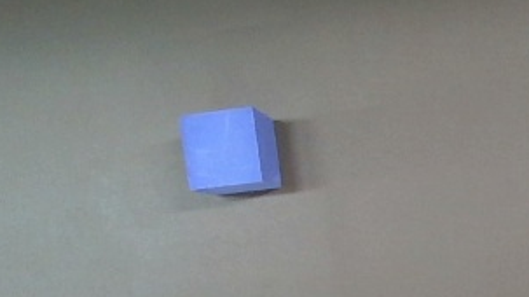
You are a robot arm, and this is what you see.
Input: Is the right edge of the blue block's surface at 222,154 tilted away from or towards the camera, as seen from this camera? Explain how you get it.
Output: Normal (right, down, forward): x=-0.25, y=-0.07, z=-0.97
Result: Towards.
